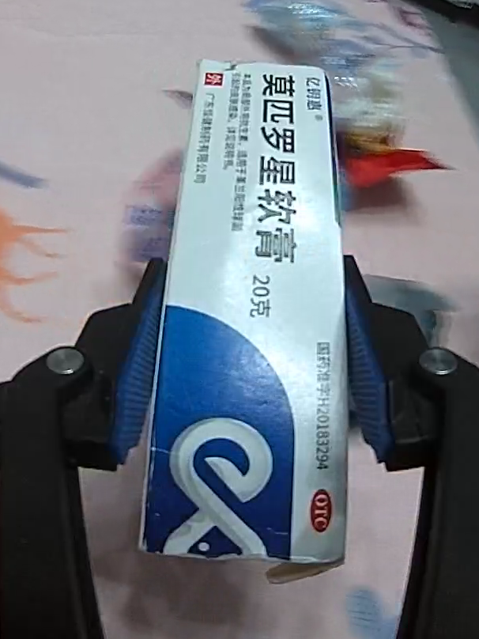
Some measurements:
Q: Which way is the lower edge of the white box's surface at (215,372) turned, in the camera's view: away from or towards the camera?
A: towards
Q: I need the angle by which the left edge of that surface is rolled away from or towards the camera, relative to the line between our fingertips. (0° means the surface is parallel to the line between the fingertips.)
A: 2° towards
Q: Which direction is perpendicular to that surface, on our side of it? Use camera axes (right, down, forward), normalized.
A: [0.02, -0.30, -0.95]
